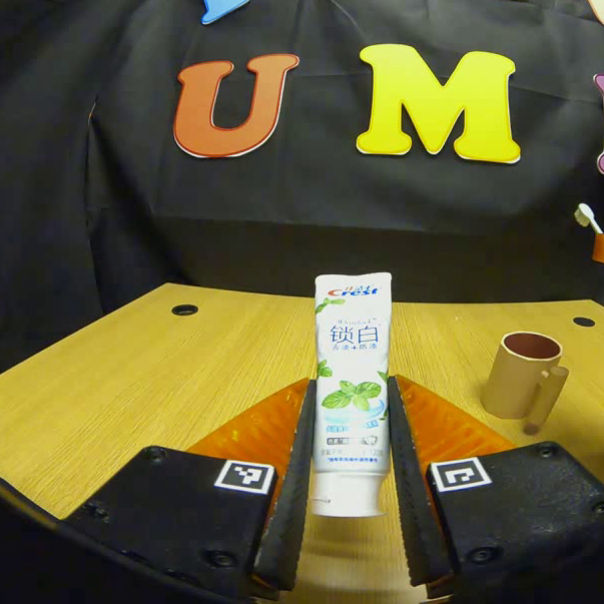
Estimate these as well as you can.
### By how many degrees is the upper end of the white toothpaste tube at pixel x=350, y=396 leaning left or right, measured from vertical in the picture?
1° right

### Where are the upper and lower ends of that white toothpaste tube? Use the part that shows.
x=353, y=272 and x=347, y=516

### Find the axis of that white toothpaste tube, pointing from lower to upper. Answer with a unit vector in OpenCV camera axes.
[0.09, -0.93, 0.35]

